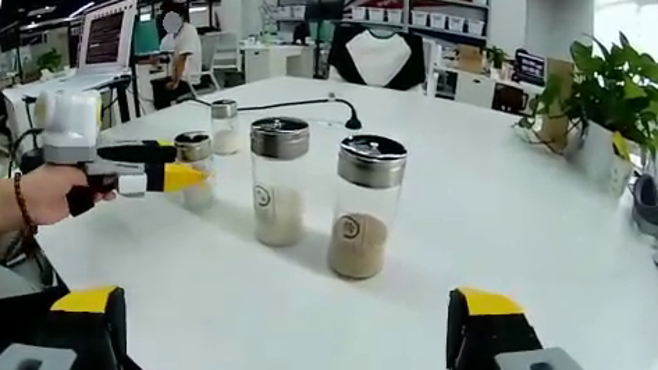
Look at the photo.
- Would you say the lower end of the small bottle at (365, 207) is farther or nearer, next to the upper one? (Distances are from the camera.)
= Farther
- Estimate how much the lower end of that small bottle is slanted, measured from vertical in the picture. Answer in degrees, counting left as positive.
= 9
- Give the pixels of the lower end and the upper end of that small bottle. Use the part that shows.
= (351, 277) and (375, 135)
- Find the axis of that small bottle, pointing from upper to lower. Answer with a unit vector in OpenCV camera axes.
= (-0.07, 0.88, 0.48)
